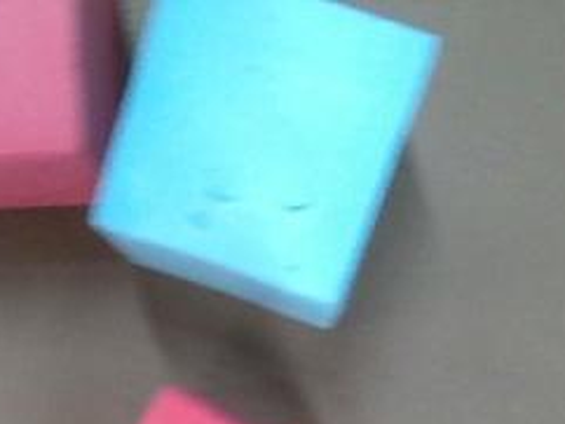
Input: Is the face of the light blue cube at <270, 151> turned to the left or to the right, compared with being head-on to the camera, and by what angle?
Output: 1° left.
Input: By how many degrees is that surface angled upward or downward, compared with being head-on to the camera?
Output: 15° up.
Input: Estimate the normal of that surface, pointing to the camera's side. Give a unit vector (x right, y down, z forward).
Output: (0.00, -0.21, -0.98)
